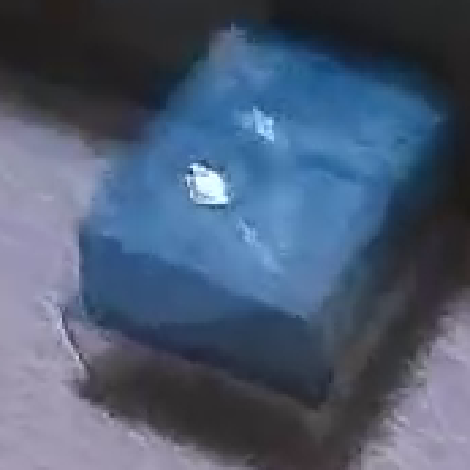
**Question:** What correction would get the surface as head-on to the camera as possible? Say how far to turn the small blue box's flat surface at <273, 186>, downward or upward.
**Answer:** Turn it down by 44 deg

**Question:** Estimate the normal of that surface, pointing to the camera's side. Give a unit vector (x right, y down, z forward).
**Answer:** (-0.04, -0.67, -0.74)

